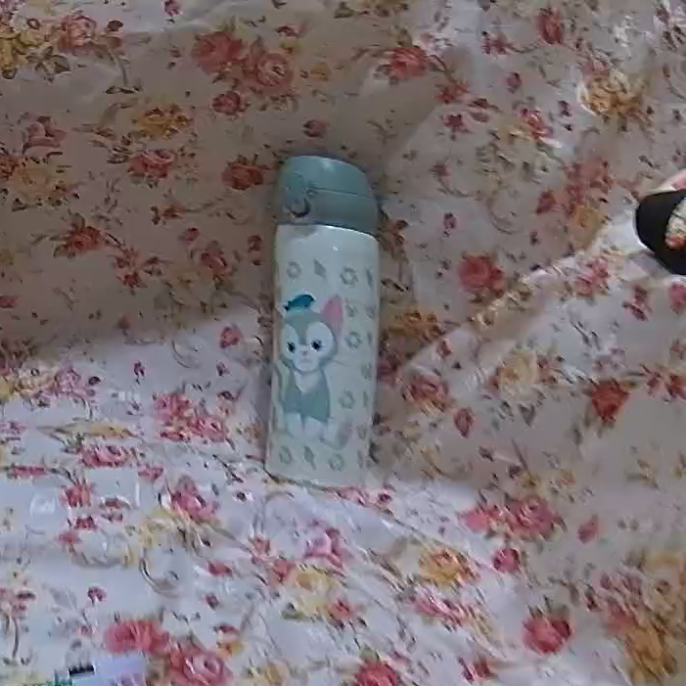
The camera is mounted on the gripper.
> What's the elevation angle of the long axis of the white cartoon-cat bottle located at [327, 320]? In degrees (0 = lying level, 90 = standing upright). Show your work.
Ends: upper [324, 156]; lower [315, 486]
Axis, lower to upper (right, down, forward): (0.10, -1.00, -0.02)
Up: (0.15, -0.93, -0.33)
Result: 71 deg.
